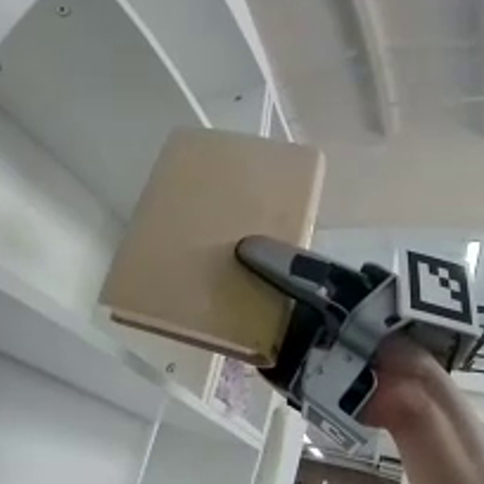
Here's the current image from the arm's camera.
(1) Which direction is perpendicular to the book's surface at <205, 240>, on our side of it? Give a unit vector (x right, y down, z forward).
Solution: [0.09, -0.53, -0.84]
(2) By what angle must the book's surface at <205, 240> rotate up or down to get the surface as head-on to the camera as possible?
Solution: Turn it 32 degrees down
